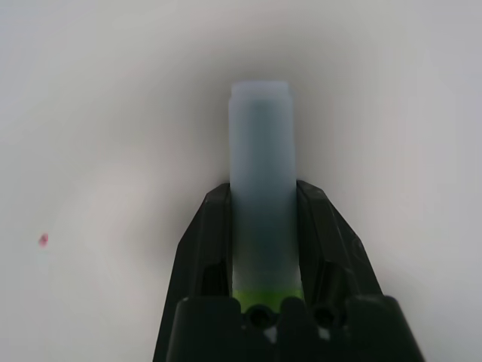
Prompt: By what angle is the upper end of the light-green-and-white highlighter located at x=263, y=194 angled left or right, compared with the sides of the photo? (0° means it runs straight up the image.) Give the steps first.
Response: Ends: upper x=259, y=80; lower x=266, y=310
Result: 2° left.

